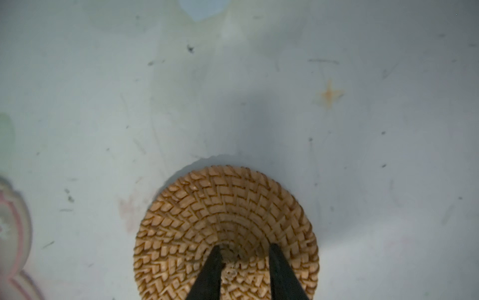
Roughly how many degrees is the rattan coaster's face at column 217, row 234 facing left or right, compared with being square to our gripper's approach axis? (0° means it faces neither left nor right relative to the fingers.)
0 degrees
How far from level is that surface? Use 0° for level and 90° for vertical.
2 degrees
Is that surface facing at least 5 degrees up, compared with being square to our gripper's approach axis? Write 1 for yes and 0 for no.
1
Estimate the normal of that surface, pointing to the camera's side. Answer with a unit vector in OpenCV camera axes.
[-0.02, 0.01, -1.00]
